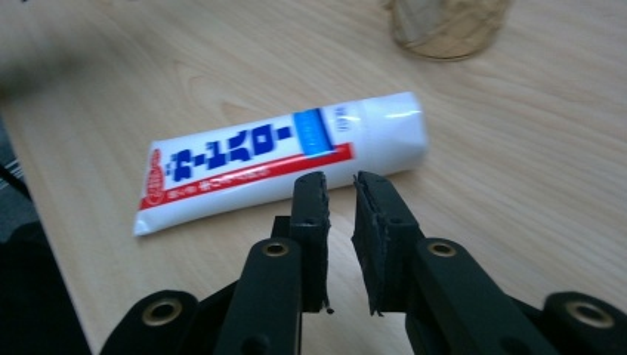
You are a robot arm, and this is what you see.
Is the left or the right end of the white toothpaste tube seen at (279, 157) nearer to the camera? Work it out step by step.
Ends: right (423, 117); left (123, 200)
Axis, left to right (right, down, forward): (0.96, -0.25, -0.13)
Result: The right end
